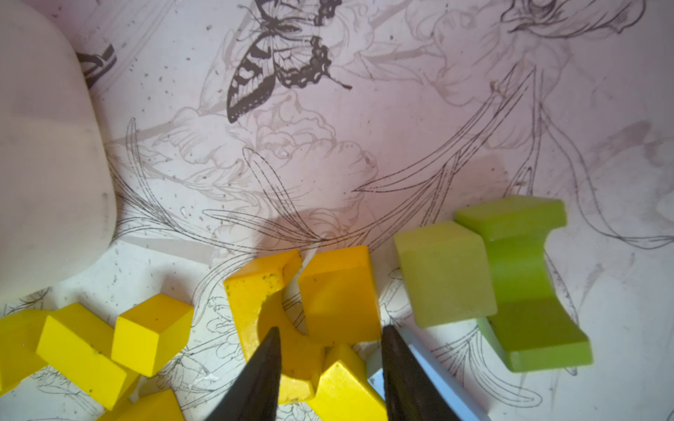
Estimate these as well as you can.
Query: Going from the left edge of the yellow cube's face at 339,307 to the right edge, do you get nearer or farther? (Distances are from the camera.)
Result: Nearer.
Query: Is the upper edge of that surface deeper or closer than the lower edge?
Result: Closer.
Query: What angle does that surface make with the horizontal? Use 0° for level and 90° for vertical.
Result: 3°.
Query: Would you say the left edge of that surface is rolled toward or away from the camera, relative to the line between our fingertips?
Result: Away.
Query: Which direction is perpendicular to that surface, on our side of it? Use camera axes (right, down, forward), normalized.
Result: (-0.17, 0.16, -0.97)
